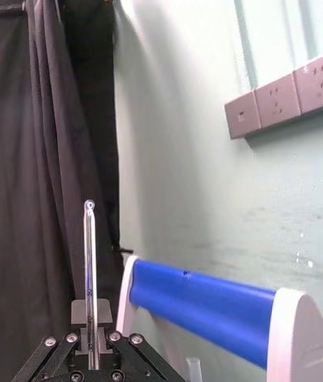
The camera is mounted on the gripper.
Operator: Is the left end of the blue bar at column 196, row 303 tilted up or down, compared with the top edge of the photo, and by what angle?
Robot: up by 22°
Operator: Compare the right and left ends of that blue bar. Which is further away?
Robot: left
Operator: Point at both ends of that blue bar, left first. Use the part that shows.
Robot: column 130, row 276 and column 275, row 335
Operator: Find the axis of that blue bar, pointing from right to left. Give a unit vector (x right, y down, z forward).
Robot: x=-0.55, y=0.07, z=0.83
